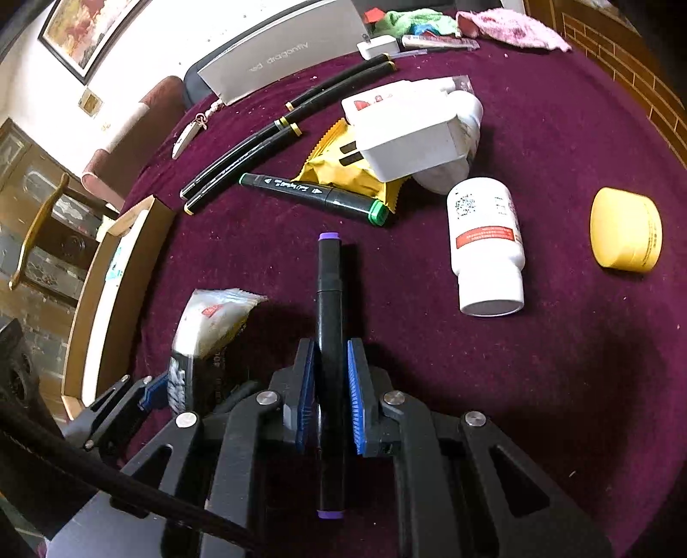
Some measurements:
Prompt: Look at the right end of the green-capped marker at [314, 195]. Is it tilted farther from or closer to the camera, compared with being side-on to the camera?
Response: closer

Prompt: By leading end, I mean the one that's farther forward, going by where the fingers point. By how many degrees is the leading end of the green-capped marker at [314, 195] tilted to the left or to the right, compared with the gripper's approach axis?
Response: left by 48 degrees

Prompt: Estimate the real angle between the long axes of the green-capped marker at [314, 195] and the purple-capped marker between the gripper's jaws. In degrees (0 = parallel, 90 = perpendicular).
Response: 52 degrees

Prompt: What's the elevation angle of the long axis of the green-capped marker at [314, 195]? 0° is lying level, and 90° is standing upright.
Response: 1 degree

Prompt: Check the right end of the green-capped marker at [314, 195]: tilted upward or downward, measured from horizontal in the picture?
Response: down

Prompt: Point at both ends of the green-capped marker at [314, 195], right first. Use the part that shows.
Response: [388, 217] and [239, 177]

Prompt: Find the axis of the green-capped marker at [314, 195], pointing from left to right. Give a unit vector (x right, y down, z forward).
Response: (0.75, 0.39, -0.53)

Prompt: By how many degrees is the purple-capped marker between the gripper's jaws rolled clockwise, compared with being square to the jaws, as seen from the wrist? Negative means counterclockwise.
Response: -1

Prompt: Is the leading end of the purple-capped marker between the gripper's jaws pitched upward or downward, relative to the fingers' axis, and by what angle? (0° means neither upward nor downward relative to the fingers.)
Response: up by 50 degrees

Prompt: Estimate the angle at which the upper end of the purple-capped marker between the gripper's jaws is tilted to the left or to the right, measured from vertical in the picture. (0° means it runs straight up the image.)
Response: left by 1 degree

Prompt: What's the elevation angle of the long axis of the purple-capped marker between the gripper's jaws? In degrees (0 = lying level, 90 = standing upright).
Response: 1 degree

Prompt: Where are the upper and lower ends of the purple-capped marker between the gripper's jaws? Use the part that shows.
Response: [329, 232] and [334, 519]

